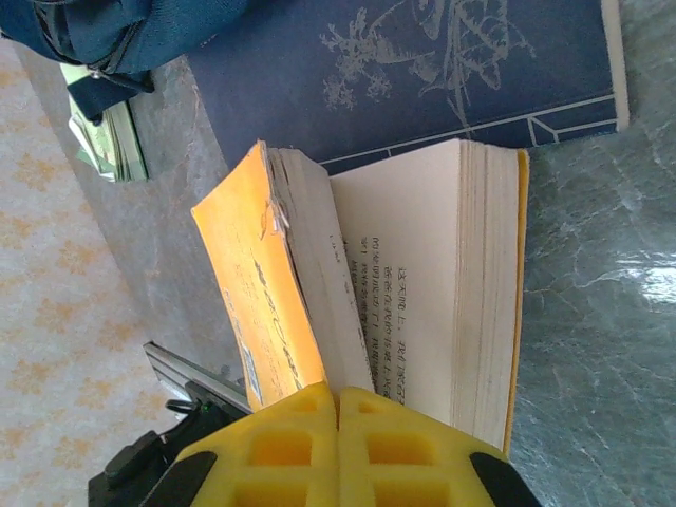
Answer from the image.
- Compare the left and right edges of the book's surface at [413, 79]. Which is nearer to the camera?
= The right edge
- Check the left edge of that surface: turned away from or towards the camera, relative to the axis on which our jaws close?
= Away from the camera
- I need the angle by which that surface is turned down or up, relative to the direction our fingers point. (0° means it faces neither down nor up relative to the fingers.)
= 6° down
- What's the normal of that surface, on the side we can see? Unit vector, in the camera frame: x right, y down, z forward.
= (-0.70, 0.39, -0.59)
